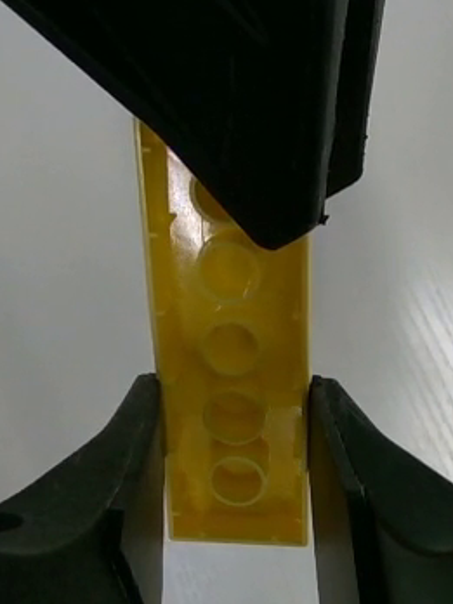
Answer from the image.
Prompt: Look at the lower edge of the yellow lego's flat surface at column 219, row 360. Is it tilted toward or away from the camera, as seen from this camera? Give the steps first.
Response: Normal (right, down, forward): [-0.12, 0.26, -0.96]
Result: Away.

